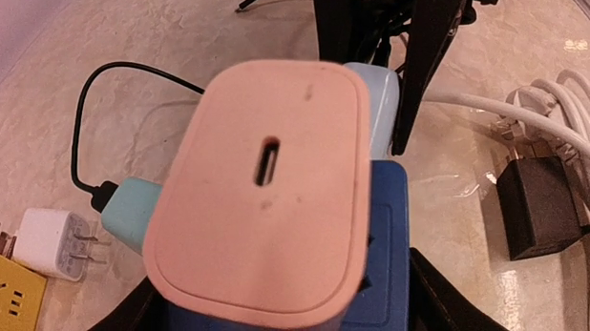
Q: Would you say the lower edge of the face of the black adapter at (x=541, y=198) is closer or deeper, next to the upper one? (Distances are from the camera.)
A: closer
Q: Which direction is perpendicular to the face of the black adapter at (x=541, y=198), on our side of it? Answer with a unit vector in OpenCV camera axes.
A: x=-0.12, y=-0.51, z=-0.85
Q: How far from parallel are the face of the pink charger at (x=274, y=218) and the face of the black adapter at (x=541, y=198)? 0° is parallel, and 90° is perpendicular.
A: 6°
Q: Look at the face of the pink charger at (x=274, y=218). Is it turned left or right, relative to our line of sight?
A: left
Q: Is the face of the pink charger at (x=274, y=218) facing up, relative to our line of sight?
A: yes
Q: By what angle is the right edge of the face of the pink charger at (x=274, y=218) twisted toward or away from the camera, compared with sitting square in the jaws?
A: 7° toward the camera
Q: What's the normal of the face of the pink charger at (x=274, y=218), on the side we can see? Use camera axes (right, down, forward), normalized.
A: x=-0.11, y=-0.43, z=-0.90
